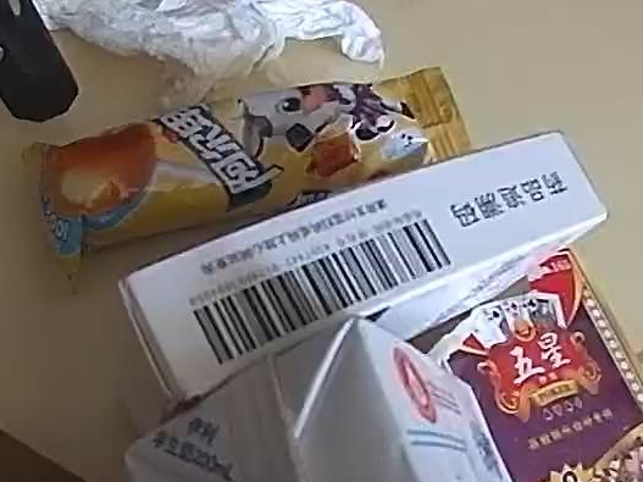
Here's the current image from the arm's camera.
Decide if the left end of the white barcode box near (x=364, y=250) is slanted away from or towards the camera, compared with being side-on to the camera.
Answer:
Towards
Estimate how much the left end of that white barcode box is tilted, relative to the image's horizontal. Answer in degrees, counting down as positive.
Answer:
20
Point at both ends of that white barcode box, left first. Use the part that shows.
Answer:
(x=138, y=340) and (x=595, y=177)
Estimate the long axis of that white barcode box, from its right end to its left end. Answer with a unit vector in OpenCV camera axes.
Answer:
x=-0.85, y=0.30, z=-0.43
